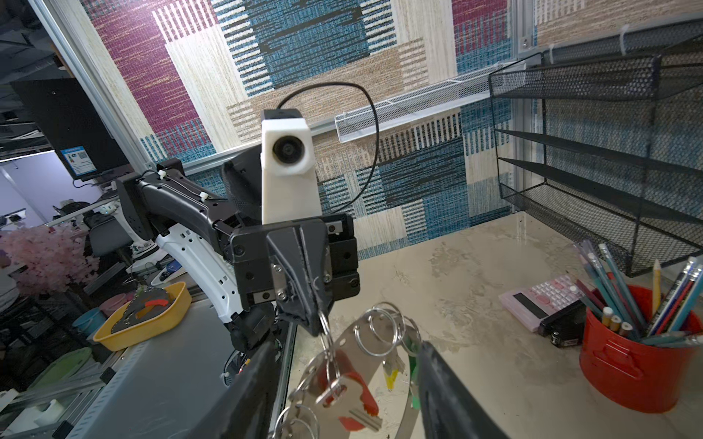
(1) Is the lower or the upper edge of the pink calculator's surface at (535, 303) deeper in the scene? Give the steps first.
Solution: Normal (right, down, forward): x=-0.26, y=-0.88, z=-0.39
Result: Upper
